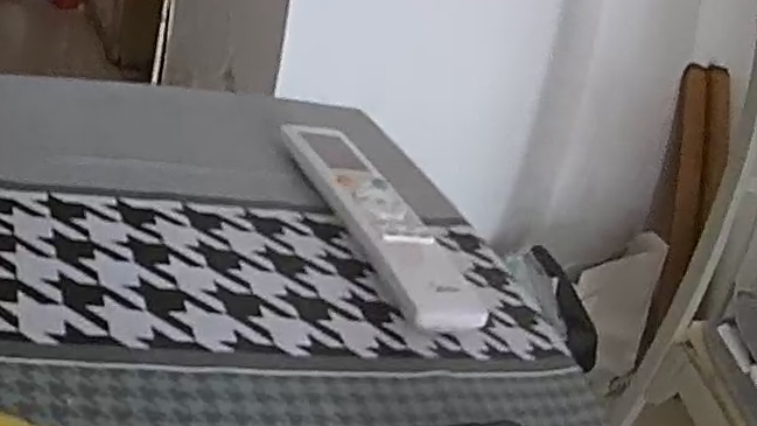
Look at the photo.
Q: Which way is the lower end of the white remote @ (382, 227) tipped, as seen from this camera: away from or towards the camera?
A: towards the camera
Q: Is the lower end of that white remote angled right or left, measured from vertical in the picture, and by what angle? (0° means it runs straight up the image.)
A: right by 36°
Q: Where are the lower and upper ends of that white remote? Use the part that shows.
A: (461, 347) and (293, 113)
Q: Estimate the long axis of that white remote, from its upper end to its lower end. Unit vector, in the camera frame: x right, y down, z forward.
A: x=0.44, y=0.52, z=-0.74
